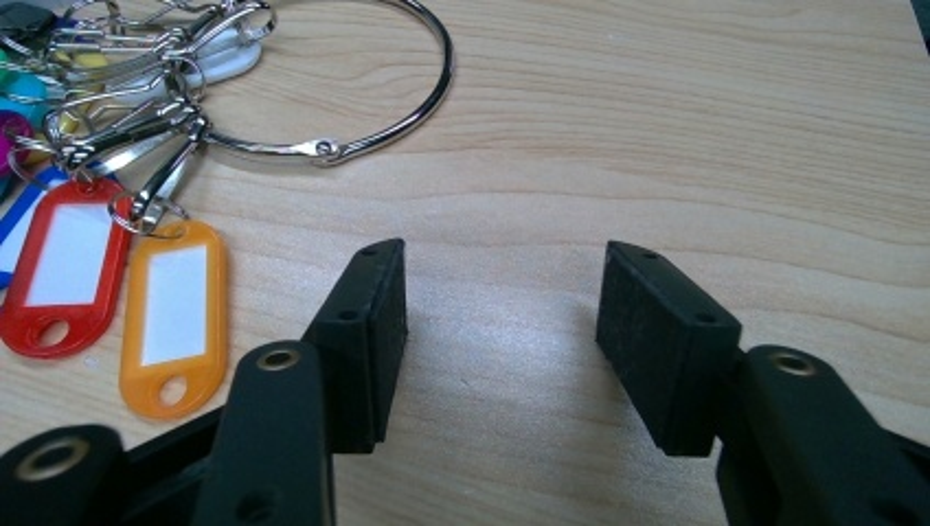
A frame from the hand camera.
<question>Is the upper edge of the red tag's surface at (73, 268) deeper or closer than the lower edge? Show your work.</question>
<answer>Normal (right, down, forward): x=0.07, y=-0.45, z=-0.89
Result: Deeper.</answer>
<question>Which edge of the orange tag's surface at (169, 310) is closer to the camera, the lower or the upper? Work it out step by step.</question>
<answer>Normal (right, down, forward): x=0.02, y=-0.47, z=-0.88
Result: Lower.</answer>
